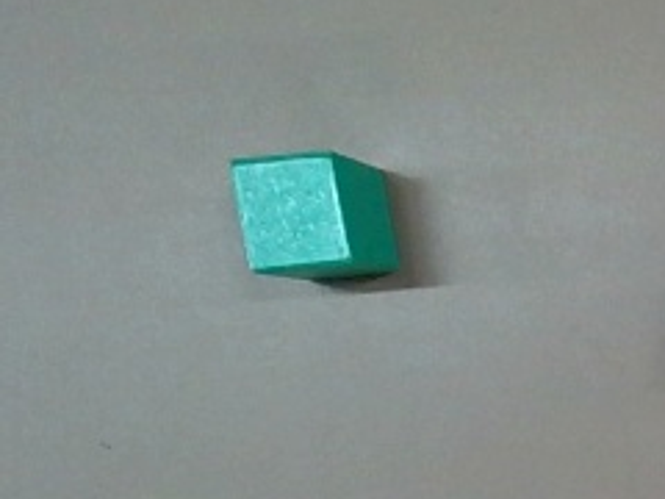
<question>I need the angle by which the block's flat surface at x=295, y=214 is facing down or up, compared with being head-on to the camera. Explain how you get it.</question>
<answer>Normal (right, down, forward): [-0.45, -0.06, -0.89]
Result: Up by 5 degrees.</answer>
